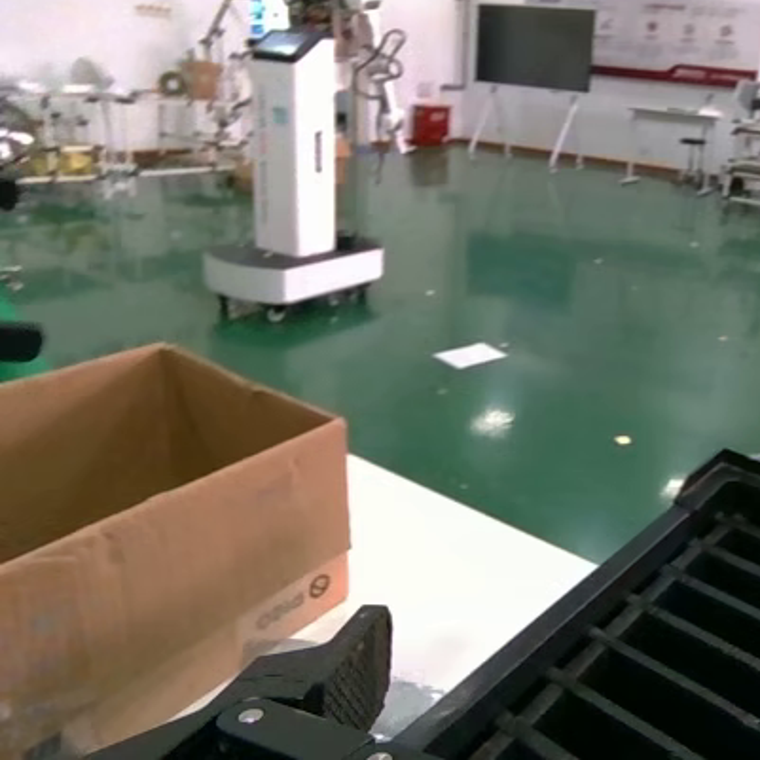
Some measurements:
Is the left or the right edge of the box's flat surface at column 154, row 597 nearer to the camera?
left

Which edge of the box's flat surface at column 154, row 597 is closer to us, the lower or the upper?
upper

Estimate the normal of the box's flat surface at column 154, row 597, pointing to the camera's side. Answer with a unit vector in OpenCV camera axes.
[0.69, 0.29, -0.66]

